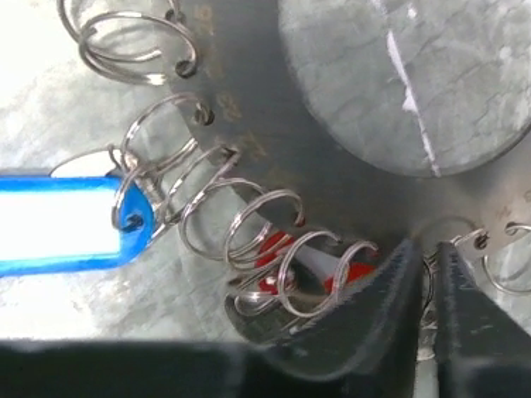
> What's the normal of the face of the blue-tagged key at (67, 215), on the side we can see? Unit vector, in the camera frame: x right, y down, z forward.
x=0.08, y=0.25, z=-0.97
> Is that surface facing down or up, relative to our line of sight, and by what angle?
16° down
